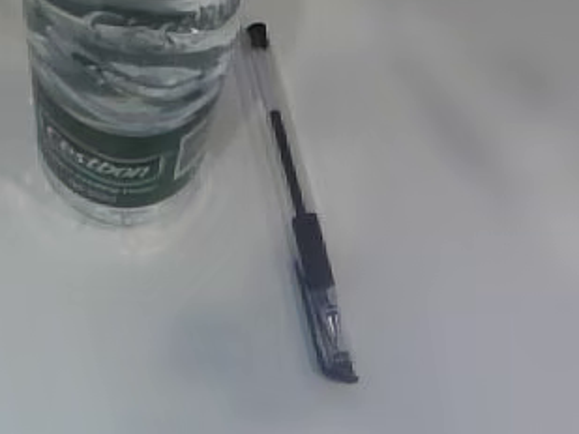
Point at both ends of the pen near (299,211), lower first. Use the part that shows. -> (340,385) and (256,23)
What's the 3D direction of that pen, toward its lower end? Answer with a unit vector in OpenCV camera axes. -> x=0.21, y=0.90, z=-0.39
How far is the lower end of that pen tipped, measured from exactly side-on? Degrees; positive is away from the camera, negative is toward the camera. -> -24
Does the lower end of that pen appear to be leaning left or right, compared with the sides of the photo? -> Right
